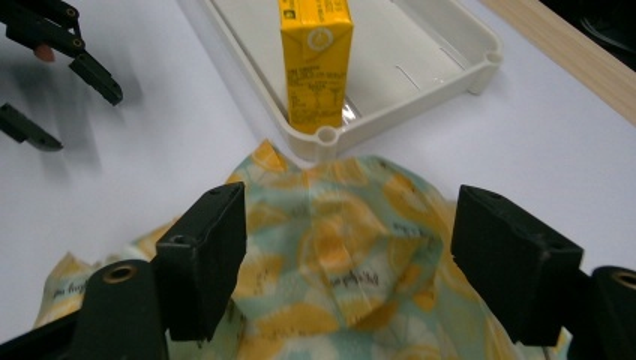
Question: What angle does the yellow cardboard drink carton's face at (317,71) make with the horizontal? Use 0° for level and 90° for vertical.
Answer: 87°

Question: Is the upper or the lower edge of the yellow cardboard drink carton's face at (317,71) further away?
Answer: The lower edge

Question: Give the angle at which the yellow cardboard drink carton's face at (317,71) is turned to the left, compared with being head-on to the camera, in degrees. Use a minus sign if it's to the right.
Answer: -10

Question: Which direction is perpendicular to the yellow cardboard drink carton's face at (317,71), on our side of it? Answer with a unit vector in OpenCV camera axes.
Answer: (0.13, 0.85, -0.50)

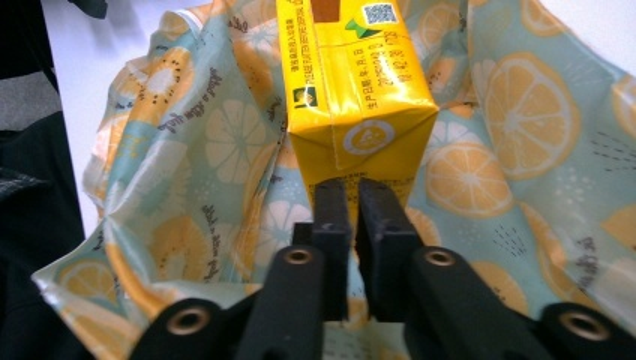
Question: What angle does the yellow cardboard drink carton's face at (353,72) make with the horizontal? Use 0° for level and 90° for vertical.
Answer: 4°

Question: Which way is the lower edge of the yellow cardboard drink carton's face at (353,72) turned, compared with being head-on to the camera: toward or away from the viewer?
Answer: Toward the viewer

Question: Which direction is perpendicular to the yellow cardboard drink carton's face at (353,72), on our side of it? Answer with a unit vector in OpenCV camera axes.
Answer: (-0.10, -0.43, -0.90)

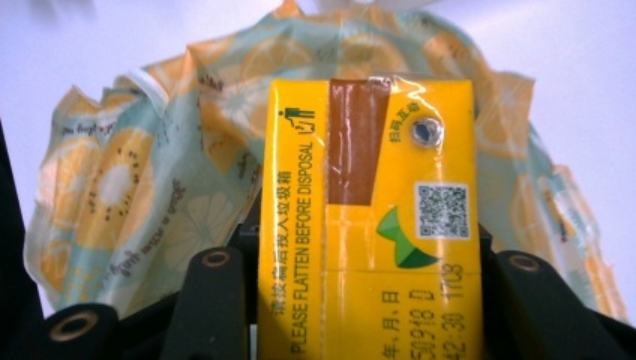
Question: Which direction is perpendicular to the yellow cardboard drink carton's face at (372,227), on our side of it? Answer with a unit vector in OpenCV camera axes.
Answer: (-0.06, -0.11, -0.99)

